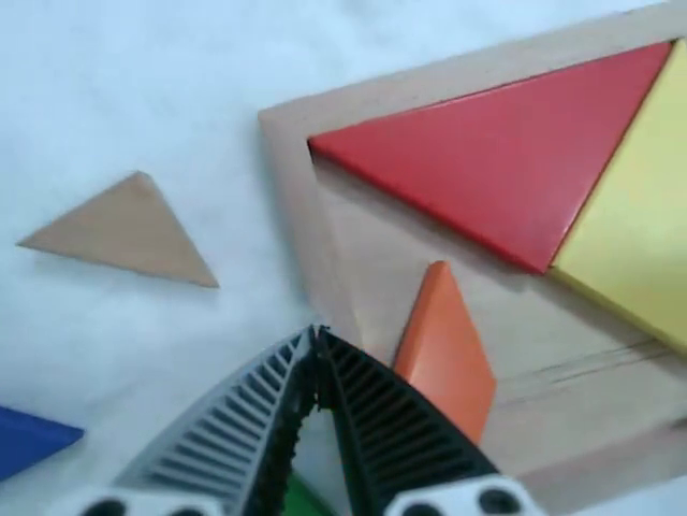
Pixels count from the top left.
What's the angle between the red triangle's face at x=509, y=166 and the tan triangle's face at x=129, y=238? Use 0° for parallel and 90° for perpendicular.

1 degree.

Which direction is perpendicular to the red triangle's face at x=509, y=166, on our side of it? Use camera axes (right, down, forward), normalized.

x=0.07, y=0.05, z=-1.00

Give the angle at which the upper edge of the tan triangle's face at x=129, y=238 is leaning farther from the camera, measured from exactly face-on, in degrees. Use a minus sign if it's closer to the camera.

0

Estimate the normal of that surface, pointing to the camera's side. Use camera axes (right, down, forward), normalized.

x=0.07, y=0.04, z=-1.00

